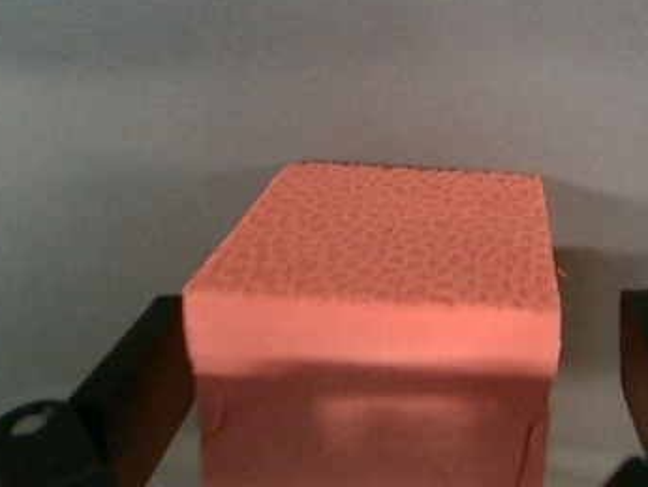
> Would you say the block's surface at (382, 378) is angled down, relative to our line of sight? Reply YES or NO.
YES
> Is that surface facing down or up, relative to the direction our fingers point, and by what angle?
7° down.
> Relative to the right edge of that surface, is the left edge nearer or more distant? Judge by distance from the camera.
More distant.
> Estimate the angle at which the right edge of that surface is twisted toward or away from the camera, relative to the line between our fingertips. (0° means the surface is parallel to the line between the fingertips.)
4° toward the camera.
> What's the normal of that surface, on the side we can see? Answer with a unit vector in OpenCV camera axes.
(-0.22, 0.48, -0.85)
